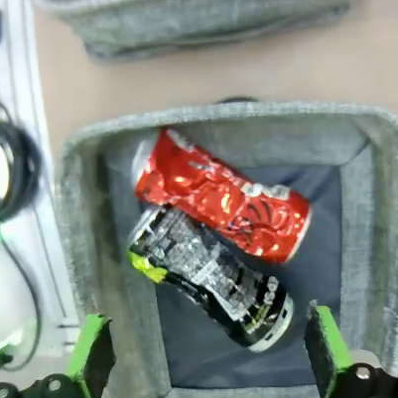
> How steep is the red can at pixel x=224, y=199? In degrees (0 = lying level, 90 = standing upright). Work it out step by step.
Ends: right x=300, y=242; left x=146, y=157
Axis, left to right (right, down, forward): x=0.88, y=0.48, z=-0.04
Up: x=-0.13, y=0.16, z=-0.98
Result: 0 degrees
